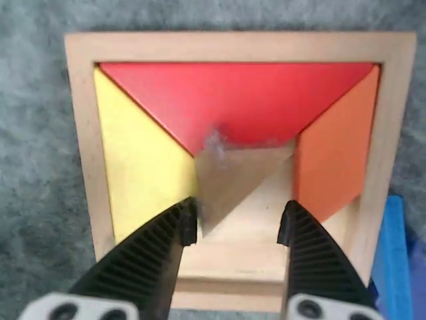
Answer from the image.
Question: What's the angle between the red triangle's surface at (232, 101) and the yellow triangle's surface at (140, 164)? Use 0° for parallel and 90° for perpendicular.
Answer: 2°.

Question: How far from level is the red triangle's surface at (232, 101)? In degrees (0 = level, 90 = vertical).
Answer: 3°.

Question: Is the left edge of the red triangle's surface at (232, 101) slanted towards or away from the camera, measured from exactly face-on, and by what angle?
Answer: 3° away from the camera.

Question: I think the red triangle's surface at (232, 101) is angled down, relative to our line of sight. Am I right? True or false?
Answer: True.

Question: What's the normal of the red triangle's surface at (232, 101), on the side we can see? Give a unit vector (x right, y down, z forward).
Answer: x=-0.12, y=0.33, z=-0.94

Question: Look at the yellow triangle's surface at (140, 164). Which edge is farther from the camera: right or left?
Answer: The left edge.

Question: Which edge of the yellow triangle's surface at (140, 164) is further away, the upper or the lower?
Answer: The lower edge.

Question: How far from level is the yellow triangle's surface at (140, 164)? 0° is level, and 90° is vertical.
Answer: 3°.

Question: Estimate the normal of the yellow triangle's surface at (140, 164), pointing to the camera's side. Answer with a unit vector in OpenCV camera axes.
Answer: x=-0.11, y=0.30, z=-0.95

